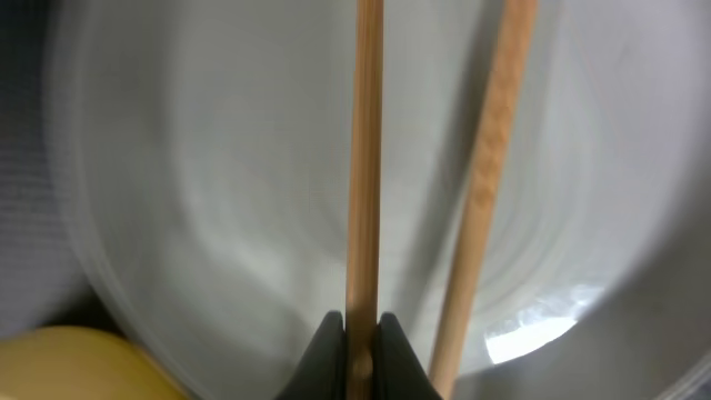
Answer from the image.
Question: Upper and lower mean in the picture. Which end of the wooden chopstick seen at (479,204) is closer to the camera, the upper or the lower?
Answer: the upper end

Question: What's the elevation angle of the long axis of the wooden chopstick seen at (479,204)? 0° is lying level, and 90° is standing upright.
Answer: 2 degrees

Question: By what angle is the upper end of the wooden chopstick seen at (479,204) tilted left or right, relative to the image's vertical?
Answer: right by 12 degrees

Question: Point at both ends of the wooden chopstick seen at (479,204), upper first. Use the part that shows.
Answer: (522,0) and (438,397)

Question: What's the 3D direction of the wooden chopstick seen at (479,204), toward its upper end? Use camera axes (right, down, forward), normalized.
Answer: x=0.12, y=-0.96, z=-0.23

